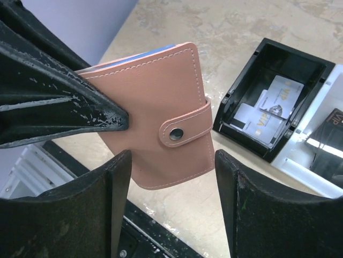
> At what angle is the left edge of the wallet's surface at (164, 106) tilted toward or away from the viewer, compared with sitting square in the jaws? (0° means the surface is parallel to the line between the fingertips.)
12 degrees toward
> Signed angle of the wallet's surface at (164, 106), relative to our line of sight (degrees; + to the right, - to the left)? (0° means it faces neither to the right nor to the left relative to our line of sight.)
10
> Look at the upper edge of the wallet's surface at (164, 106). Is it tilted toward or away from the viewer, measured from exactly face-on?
toward
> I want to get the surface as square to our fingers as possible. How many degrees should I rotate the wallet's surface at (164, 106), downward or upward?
turn it 22 degrees down
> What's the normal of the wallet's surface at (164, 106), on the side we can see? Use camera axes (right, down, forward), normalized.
(0.20, 0.46, -0.86)
